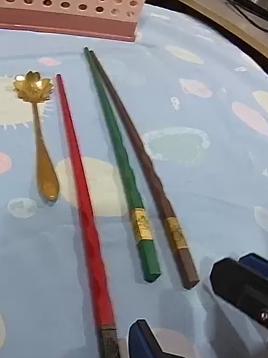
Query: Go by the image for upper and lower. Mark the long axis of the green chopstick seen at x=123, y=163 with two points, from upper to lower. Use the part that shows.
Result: x=86, y=47 and x=153, y=281
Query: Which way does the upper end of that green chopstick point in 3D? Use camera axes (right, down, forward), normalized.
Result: (-0.21, -0.72, 0.66)
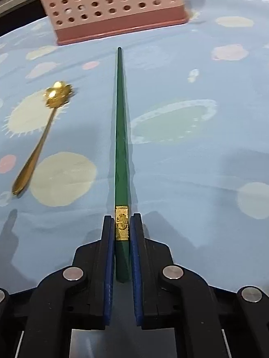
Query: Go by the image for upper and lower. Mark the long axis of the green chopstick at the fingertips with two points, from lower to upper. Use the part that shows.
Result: x=123, y=282 and x=120, y=47
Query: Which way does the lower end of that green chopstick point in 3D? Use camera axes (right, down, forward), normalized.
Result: (0.04, 0.79, -0.62)
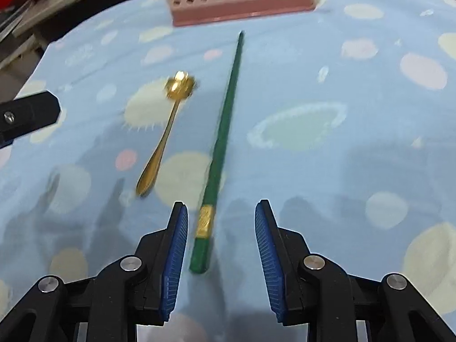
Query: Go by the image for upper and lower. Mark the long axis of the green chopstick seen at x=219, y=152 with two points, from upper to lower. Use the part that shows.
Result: x=242, y=31 and x=195, y=273
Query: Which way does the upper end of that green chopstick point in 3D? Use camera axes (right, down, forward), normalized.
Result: (0.14, -0.82, 0.55)
